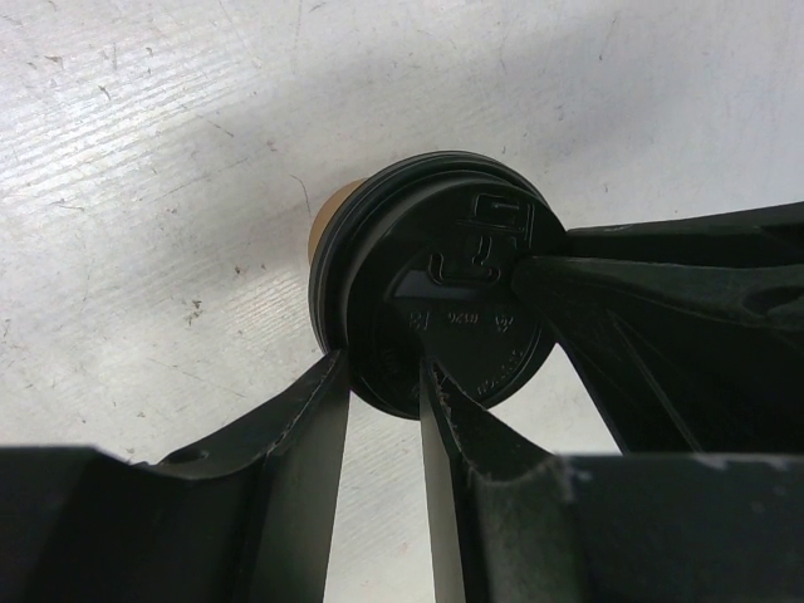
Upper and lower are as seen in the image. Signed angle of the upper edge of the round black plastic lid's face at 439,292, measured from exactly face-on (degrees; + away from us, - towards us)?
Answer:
-19
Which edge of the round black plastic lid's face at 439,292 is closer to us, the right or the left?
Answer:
the left edge
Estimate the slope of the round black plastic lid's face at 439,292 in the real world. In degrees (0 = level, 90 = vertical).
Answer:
3°
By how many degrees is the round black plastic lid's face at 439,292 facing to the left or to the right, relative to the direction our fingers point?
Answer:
to the right by 21°
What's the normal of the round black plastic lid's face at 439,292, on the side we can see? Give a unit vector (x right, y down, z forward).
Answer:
x=0.30, y=0.32, z=-0.90
